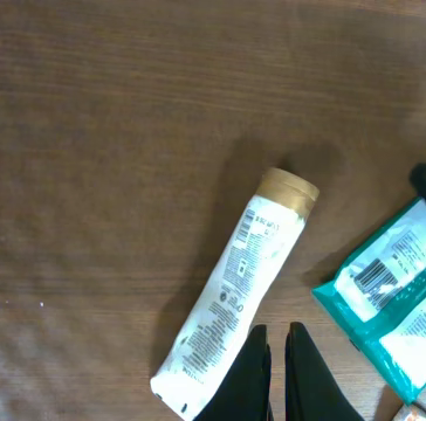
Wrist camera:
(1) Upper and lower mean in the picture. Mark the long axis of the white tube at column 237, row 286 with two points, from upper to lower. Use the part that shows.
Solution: column 293, row 175 and column 173, row 414
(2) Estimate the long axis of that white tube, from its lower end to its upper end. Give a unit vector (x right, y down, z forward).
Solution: [0.45, -0.89, -0.07]
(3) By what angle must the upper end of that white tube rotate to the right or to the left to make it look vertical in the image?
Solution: turn it left by 27°
